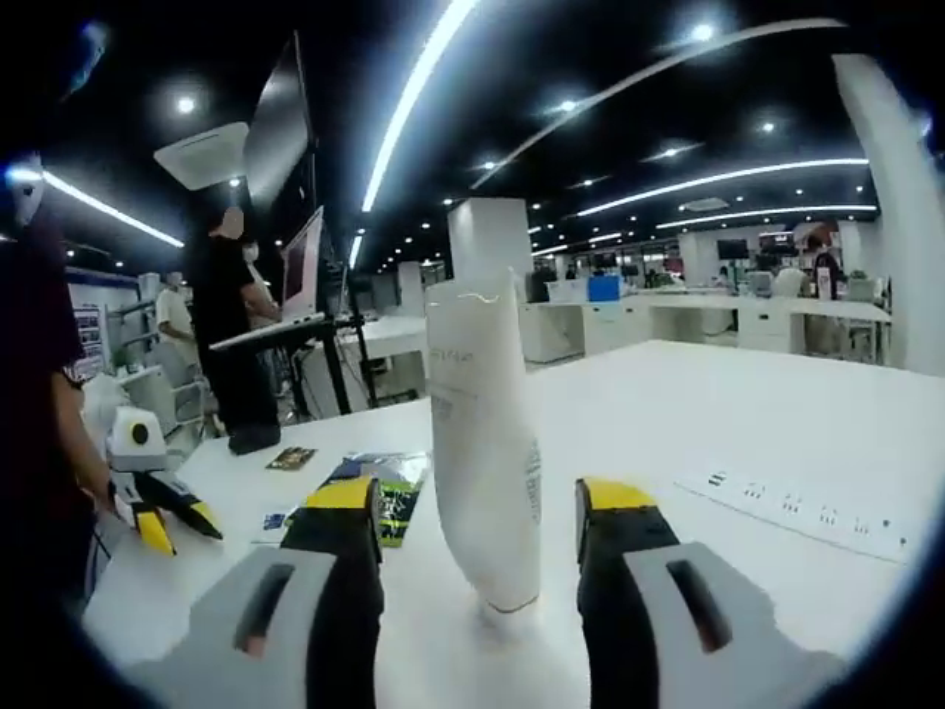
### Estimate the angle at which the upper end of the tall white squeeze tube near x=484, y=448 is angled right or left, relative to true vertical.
right by 1 deg

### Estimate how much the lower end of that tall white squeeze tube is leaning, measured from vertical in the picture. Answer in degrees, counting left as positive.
-6

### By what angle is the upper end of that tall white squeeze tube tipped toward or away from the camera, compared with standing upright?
away from the camera by 4 deg

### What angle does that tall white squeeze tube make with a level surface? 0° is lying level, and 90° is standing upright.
86 deg

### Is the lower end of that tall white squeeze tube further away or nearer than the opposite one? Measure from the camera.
further away

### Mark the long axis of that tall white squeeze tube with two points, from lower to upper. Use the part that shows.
x=501, y=617 and x=467, y=274

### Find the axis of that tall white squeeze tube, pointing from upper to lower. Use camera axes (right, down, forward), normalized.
x=0.10, y=0.99, z=0.11

